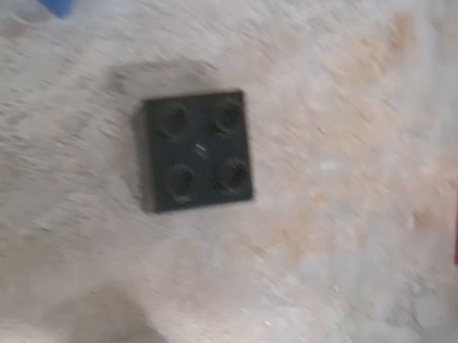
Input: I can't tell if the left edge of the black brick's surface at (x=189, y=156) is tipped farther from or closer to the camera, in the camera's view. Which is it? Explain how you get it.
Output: Normal (right, down, forward): (0.30, -0.03, -0.95)
Result: closer
